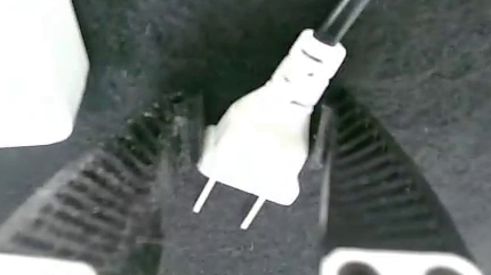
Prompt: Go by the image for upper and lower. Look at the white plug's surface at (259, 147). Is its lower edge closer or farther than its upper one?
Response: farther

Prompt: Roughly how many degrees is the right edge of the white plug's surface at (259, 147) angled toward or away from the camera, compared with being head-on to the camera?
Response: toward the camera by 8°

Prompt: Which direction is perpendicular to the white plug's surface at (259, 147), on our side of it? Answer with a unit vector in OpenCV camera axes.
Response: x=-0.14, y=0.48, z=-0.87

